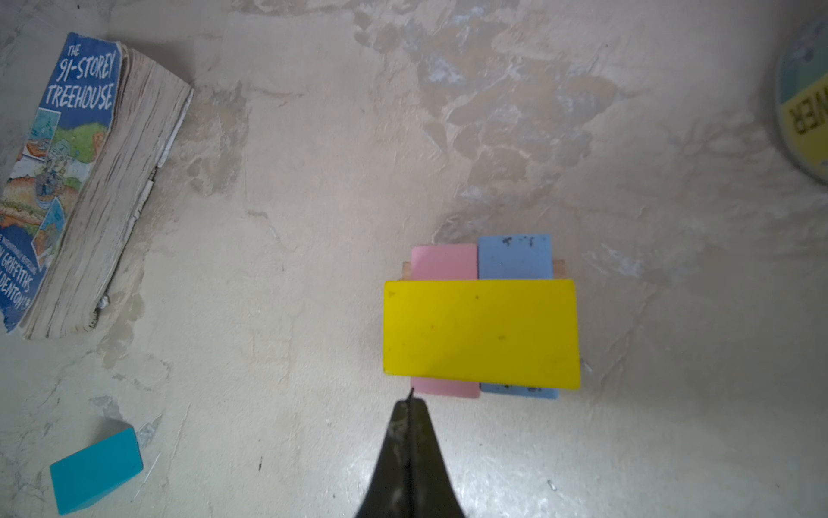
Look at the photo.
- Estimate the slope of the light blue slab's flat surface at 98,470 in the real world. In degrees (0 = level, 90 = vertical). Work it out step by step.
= Normal (right, down, forward): (0.42, -0.47, -0.77)
Up: (-0.26, -0.11, -0.96)
Result: 47 degrees
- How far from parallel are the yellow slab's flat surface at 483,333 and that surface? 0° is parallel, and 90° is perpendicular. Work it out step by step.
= Normal (right, down, forward): (-0.23, -0.12, -0.97)
Other normal: (0.42, -0.47, -0.77)
Result: 45 degrees
